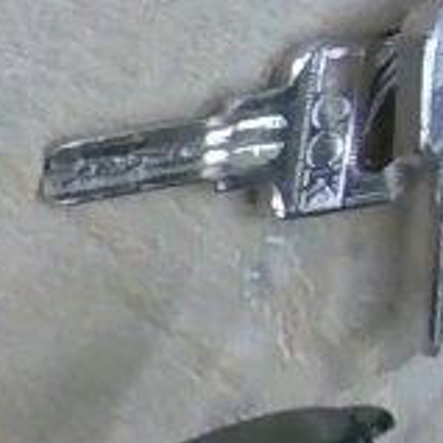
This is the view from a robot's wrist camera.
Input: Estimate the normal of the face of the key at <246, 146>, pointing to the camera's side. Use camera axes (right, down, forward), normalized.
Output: [0.61, 0.16, -0.78]
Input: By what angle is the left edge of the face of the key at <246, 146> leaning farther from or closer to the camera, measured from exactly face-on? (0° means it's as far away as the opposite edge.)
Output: closer by 38 degrees
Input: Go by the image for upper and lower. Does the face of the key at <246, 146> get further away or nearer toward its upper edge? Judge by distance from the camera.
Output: nearer
